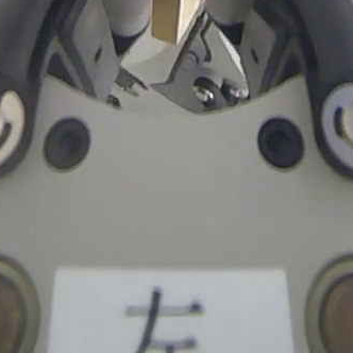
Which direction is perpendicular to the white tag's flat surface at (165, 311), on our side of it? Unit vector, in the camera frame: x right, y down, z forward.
[-0.01, -0.36, -0.93]
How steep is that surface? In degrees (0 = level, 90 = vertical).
79 deg.
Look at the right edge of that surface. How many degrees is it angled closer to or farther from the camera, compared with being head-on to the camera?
Closer to the camera by 1 deg.
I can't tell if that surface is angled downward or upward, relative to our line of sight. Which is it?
Upward.
